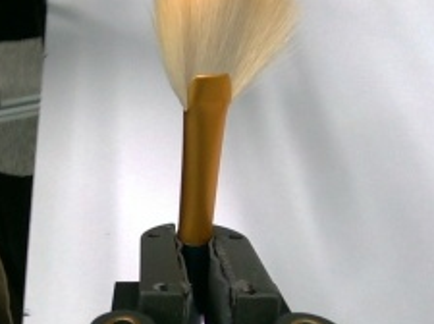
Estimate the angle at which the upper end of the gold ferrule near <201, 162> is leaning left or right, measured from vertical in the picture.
right by 5°
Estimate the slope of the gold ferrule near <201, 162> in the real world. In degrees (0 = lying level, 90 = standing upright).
64°
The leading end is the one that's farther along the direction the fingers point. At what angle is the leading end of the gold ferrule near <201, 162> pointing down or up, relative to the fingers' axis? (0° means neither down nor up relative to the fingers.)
down by 73°
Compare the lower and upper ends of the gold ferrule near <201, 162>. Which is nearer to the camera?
upper
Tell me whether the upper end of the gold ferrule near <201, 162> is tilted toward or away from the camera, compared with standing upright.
away
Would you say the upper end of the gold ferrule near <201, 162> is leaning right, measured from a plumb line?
yes
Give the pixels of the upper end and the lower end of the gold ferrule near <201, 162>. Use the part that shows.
<209, 74> and <193, 245>
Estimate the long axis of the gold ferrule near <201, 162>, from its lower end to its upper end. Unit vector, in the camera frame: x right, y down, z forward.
[0.09, -0.90, -0.43]
